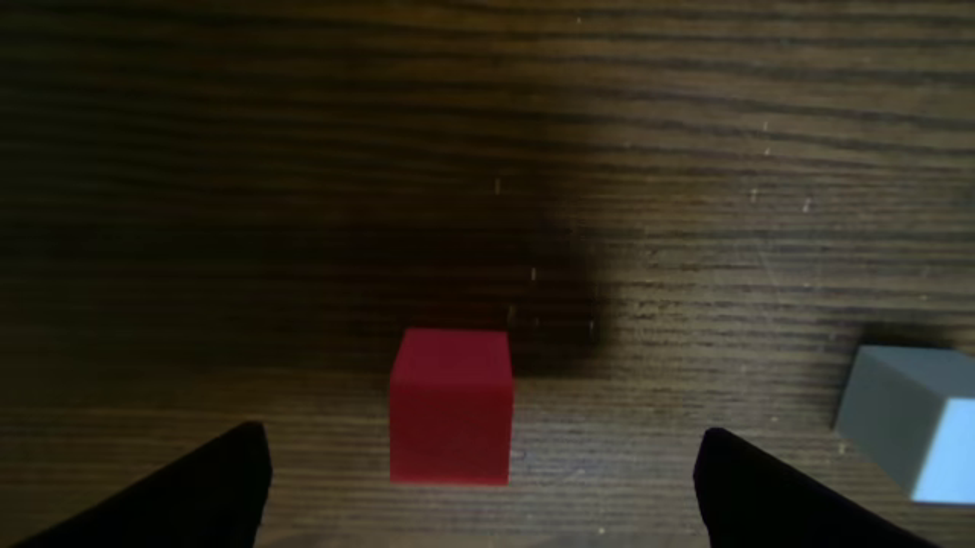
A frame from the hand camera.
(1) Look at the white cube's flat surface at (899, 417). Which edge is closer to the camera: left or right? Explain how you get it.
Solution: Normal (right, down, forward): x=-1.00, y=-0.09, z=-0.02
Result: Right.
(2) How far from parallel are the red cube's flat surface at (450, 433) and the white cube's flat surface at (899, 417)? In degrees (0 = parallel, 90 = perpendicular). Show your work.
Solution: Normal (right, down, forward): x=0.01, y=0.12, z=-0.99
Other normal: x=-1.00, y=-0.09, z=-0.02
Result: 90°.
